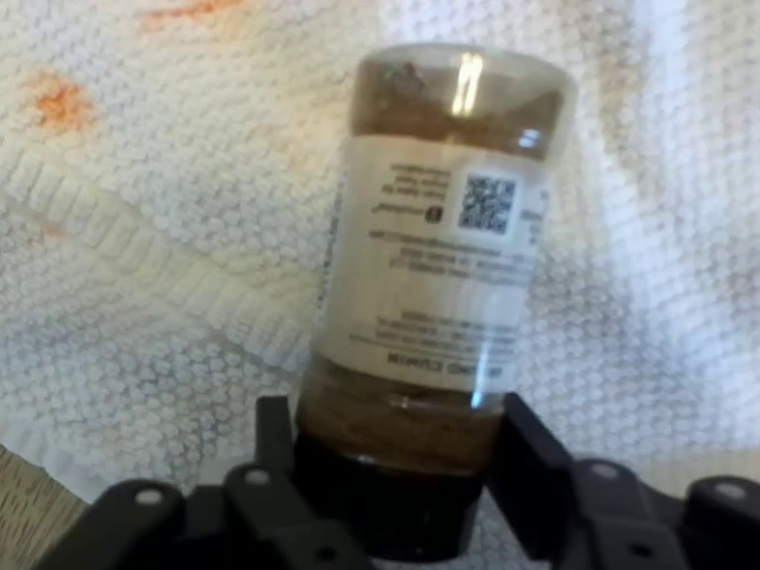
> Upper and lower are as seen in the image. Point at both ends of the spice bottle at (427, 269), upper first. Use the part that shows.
(467, 46) and (390, 473)
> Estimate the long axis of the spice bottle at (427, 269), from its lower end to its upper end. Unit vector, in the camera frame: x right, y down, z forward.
[0.16, -0.99, -0.02]
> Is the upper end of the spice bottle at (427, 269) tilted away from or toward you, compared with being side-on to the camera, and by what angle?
0°
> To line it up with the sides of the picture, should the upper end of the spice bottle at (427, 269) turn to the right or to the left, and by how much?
turn it to the left by 10°
